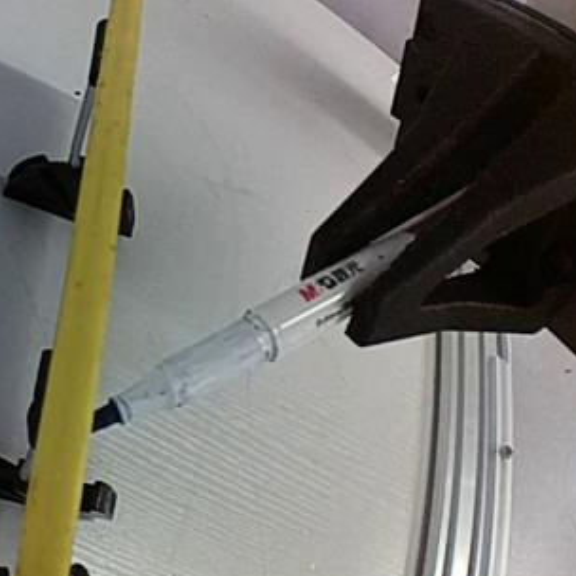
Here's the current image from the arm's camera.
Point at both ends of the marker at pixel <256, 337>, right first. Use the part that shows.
<413, 236> and <94, 429>
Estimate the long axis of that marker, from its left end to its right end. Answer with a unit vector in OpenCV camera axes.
[0.76, -0.44, 0.47]
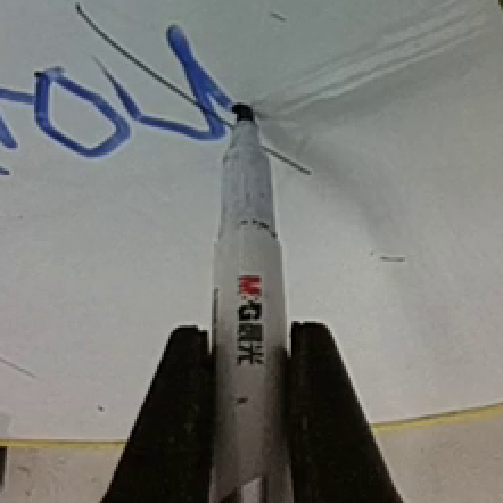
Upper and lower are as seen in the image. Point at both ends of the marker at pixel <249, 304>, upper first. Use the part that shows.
<246, 105> and <253, 502>
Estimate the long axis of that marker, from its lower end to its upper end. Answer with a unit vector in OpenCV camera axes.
[-0.01, -0.63, 0.77]
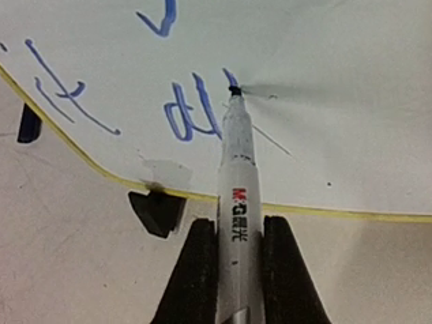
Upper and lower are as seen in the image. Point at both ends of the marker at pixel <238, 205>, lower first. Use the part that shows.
<242, 323> and <235, 86>
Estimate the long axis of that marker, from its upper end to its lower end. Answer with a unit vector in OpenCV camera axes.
[-0.02, 0.70, -0.71]
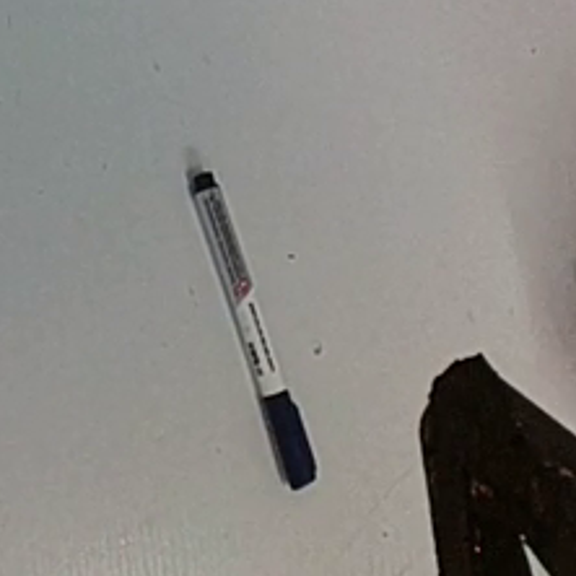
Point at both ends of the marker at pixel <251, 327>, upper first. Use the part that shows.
<197, 169> and <305, 487>
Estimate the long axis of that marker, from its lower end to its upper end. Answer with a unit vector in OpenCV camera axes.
[-0.34, -0.94, 0.03]
